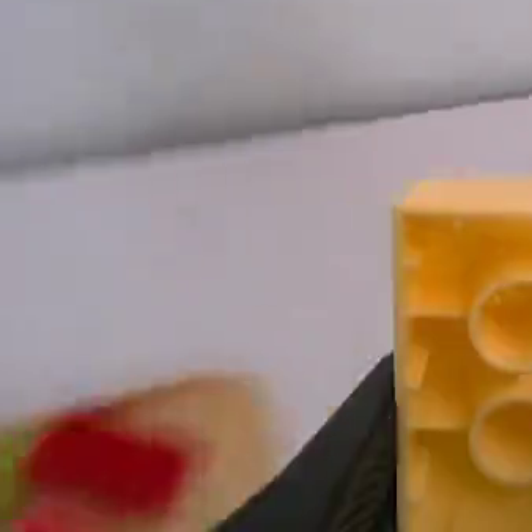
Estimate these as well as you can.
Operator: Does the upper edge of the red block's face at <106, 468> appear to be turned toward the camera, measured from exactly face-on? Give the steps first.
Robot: Normal (right, down, forward): (-0.06, -0.47, -0.88)
Result: No.
